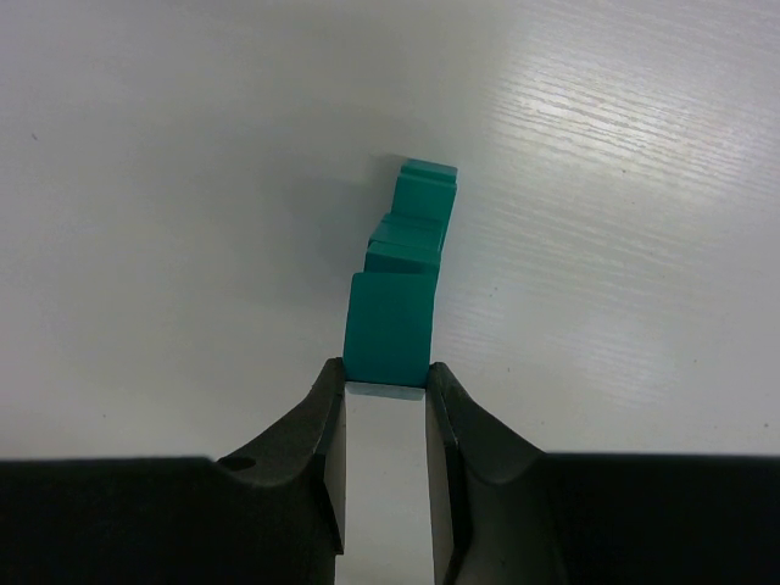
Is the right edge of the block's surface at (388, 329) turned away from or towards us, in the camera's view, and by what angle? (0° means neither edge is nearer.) towards us by 2 degrees
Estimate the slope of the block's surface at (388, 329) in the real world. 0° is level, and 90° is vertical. 42 degrees
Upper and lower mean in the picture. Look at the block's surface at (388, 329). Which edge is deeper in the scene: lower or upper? the upper edge
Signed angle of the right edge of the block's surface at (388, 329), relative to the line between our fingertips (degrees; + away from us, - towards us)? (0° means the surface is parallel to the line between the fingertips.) -1
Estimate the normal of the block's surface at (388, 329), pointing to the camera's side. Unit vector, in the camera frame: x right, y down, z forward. (-0.03, -0.32, -0.95)
